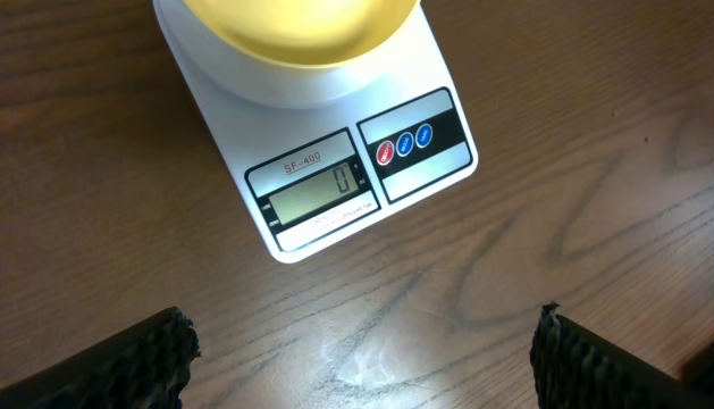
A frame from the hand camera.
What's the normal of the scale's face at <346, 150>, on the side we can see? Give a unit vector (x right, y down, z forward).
x=0.26, y=0.08, z=-0.96
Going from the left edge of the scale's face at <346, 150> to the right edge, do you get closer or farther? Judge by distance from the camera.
farther
